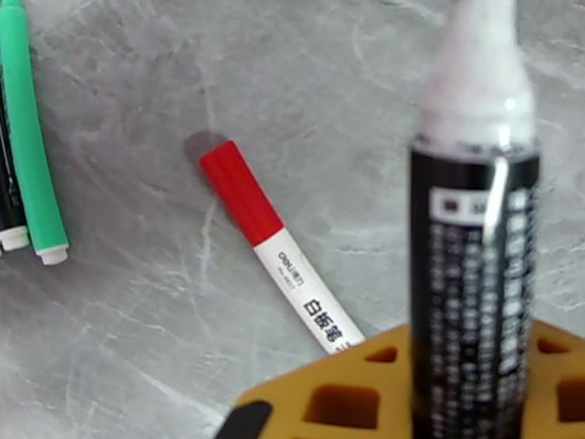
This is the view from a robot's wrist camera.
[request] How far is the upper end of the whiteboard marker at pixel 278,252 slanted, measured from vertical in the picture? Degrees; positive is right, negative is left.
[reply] -34
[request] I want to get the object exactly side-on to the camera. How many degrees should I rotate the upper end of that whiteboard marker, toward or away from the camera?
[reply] turn it away from the camera by 7 degrees
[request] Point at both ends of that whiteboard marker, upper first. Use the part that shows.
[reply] 214,149 and 350,350
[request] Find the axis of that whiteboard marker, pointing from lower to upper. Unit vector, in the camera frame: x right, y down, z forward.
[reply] x=-0.54, y=-0.84, z=-0.08
